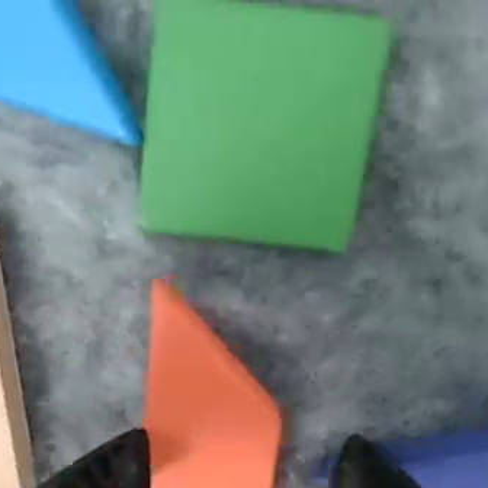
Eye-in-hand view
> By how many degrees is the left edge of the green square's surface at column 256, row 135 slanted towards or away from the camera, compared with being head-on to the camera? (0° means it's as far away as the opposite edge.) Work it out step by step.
Normal (right, down, forward): x=0.05, y=0.24, z=-0.97
Result: towards the camera by 4 degrees
